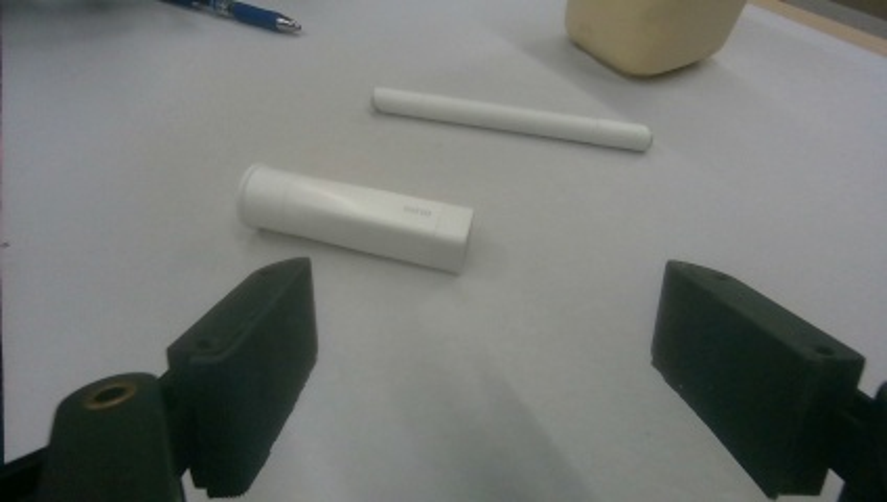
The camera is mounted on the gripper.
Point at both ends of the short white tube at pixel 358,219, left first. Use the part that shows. 238,194 and 467,242
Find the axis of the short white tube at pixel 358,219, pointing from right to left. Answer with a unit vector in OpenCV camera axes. (-0.97, -0.21, 0.10)
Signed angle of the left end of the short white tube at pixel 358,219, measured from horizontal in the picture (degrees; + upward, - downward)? 12
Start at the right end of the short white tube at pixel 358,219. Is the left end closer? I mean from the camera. No
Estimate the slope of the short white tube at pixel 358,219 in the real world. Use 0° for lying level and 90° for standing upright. 2°
